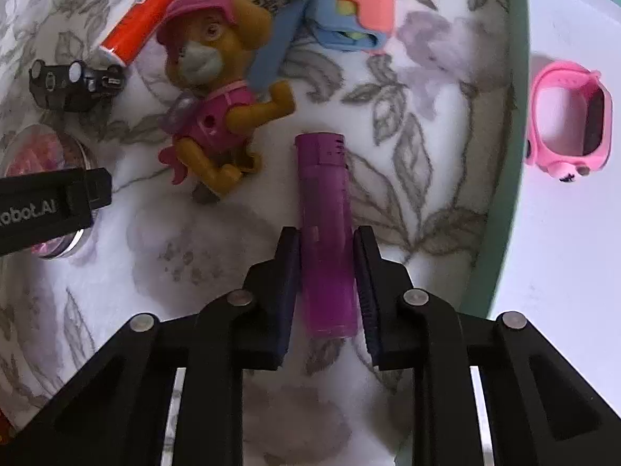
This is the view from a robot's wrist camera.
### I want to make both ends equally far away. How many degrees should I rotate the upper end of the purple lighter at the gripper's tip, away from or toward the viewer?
Turn it toward the viewer by 3 deg

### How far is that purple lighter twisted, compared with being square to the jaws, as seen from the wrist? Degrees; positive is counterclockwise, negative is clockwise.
5

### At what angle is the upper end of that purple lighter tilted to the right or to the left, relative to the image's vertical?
Left by 4 deg

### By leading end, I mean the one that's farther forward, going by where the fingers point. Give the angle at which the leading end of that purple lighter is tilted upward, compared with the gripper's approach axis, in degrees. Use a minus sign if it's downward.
58

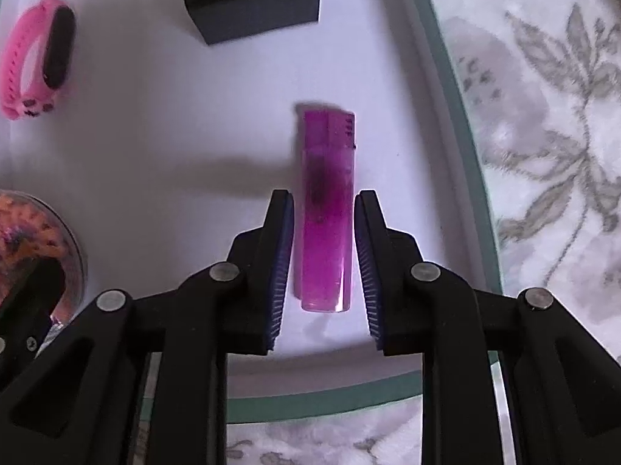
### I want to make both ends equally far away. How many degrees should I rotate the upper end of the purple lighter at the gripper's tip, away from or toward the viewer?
Turn it away from the viewer by 4 deg

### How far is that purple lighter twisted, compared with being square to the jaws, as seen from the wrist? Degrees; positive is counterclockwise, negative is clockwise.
-3

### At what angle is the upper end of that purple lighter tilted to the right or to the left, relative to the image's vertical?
Right by 2 deg

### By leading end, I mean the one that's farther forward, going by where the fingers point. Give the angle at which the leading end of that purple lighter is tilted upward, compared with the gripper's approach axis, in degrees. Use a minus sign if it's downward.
62

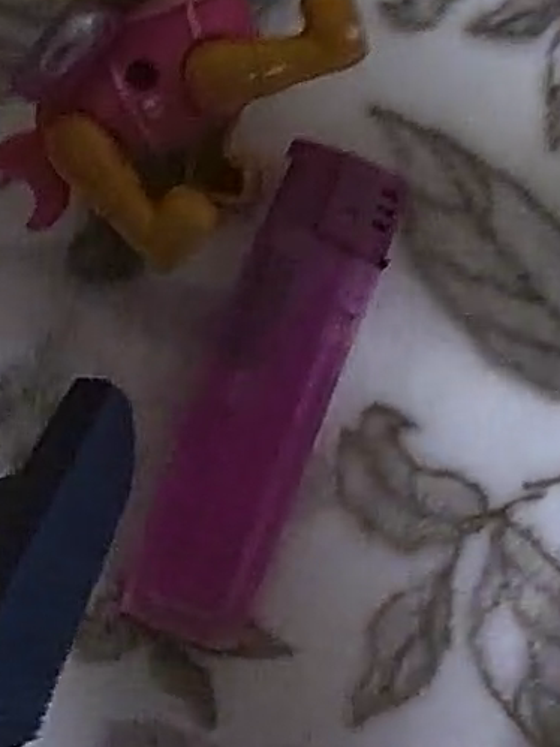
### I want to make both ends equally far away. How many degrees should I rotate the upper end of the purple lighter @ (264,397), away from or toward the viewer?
Turn it away from the viewer by 4 deg

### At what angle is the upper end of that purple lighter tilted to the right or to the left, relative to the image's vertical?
Right by 21 deg

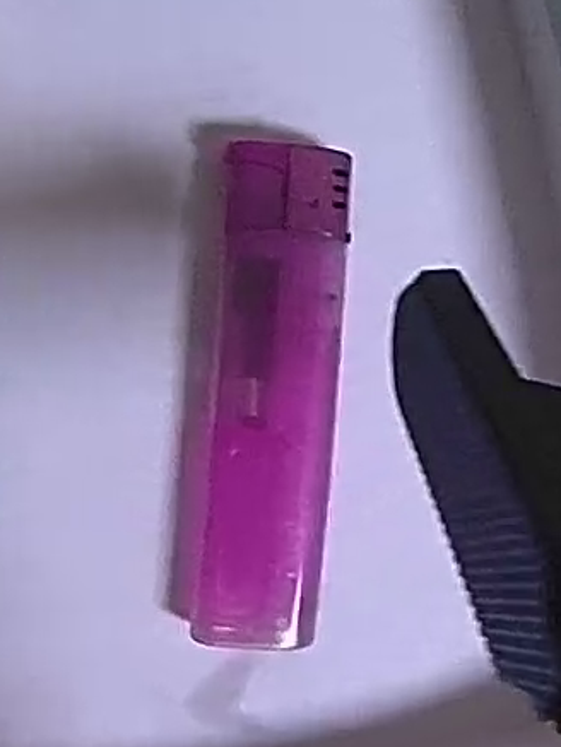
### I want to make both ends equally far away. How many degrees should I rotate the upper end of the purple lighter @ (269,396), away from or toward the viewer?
Turn it away from the viewer by 4 deg

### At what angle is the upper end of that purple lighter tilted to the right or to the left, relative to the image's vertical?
Right by 8 deg

